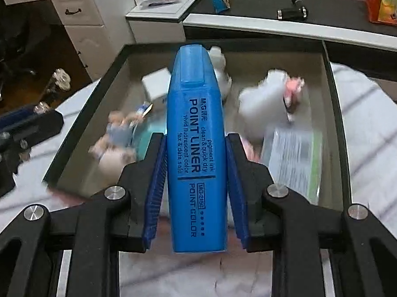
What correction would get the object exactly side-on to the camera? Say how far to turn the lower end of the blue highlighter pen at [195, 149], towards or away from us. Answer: Turn it away from us by 21 deg
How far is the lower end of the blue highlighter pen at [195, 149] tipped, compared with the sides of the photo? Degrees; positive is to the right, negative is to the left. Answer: 2
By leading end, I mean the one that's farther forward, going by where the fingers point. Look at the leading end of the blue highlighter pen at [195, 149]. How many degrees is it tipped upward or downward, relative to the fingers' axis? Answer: Up by 41 deg
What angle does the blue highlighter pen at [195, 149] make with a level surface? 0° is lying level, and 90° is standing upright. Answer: 15 deg
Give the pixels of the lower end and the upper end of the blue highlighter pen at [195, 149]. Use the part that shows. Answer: [198, 252] and [192, 45]
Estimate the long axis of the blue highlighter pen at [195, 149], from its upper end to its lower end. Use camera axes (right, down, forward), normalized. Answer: (0.03, 0.95, -0.31)
